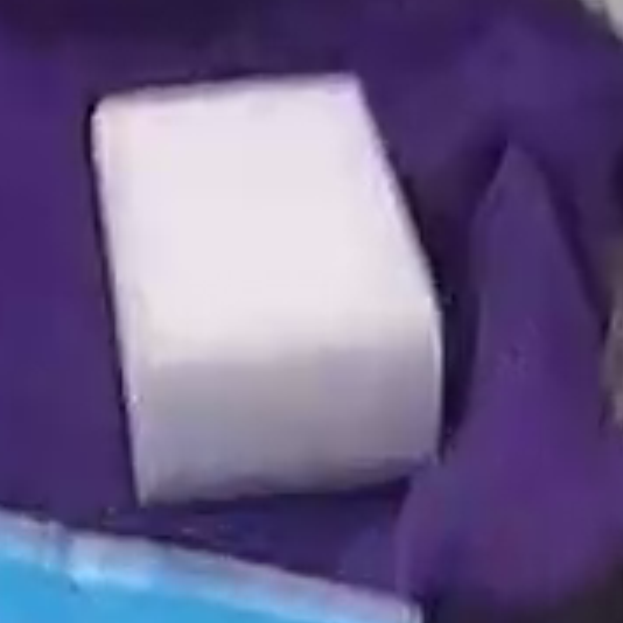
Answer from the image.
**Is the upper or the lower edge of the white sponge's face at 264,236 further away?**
upper

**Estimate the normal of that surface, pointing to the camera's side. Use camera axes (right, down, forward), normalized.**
(-0.03, -0.80, -0.60)

